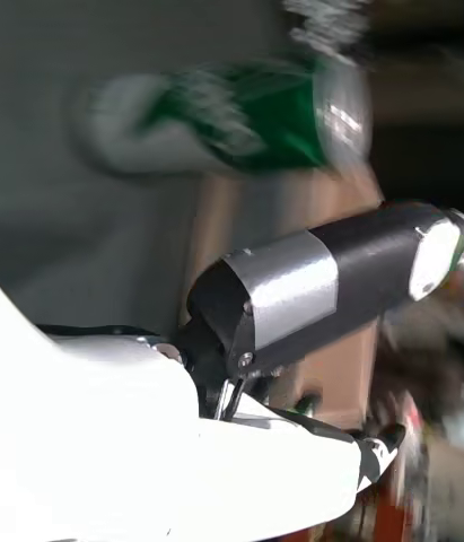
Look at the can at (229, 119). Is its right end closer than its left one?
Yes.
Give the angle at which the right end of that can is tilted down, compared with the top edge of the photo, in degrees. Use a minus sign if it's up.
-3
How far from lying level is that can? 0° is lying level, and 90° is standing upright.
85°.
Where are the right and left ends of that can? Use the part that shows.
(370, 113) and (76, 128)
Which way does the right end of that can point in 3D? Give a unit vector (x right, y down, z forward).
[0.84, 0.09, -0.54]
